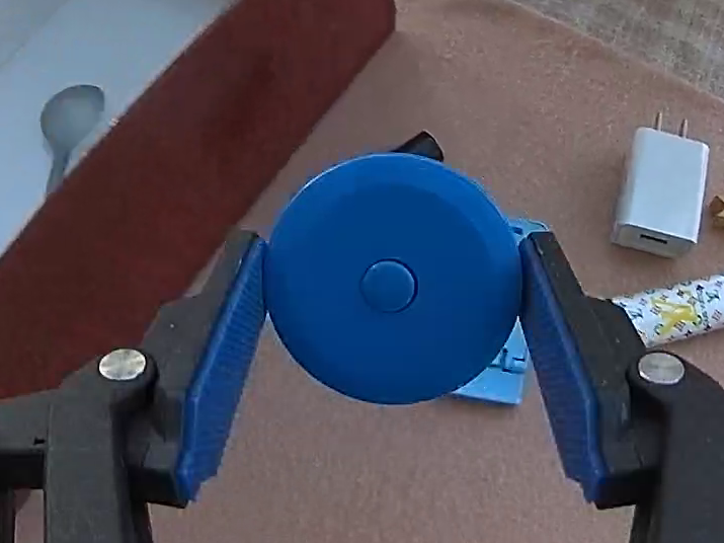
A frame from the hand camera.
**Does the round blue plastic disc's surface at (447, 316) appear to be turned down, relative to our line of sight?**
yep

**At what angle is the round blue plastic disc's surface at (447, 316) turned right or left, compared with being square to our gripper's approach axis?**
left by 5 degrees

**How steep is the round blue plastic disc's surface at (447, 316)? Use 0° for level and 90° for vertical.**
27 degrees

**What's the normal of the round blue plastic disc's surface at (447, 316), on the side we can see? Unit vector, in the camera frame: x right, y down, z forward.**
[-0.12, 0.17, -0.98]

